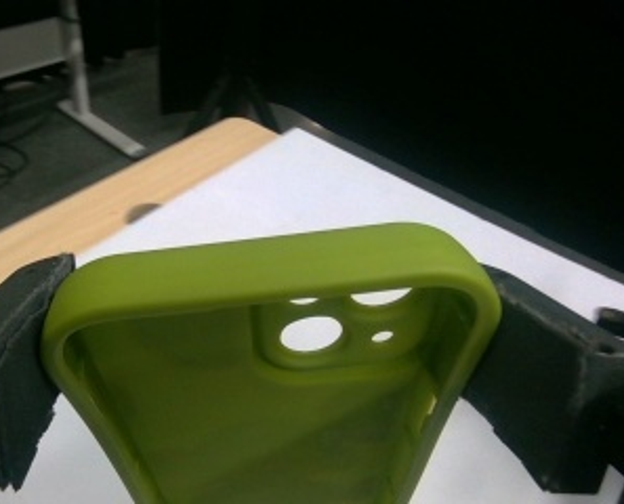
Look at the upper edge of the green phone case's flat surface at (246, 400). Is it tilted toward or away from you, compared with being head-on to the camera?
Toward.
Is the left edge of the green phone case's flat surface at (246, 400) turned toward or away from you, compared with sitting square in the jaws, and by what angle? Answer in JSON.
{"direction": "toward", "degrees": 2}
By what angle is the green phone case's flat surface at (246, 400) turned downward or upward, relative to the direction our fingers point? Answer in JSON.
{"direction": "down", "degrees": 19}
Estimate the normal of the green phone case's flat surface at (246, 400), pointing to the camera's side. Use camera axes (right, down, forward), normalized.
(0.19, 0.59, -0.78)
